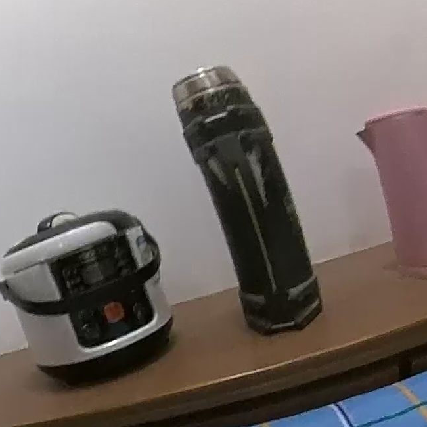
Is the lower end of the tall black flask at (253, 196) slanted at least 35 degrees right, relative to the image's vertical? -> no
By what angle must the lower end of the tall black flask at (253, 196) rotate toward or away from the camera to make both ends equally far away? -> turn it toward the camera by 1 degree
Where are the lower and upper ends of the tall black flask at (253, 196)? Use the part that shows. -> (290, 330) and (197, 70)
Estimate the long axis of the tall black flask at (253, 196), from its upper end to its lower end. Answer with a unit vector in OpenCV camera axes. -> x=0.32, y=0.95, z=0.02
